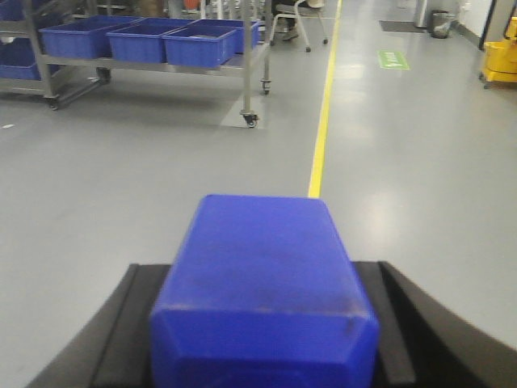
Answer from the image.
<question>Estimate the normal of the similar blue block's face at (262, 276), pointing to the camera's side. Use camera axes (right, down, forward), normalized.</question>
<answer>[-0.01, -0.92, -0.40]</answer>
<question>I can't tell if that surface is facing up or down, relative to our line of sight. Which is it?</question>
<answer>Up.</answer>
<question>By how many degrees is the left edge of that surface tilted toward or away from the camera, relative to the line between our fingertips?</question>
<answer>Away from the camera by 2 deg.</answer>
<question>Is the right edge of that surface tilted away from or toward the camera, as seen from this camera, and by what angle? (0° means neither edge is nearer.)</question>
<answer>Toward the camera by 1 deg.</answer>
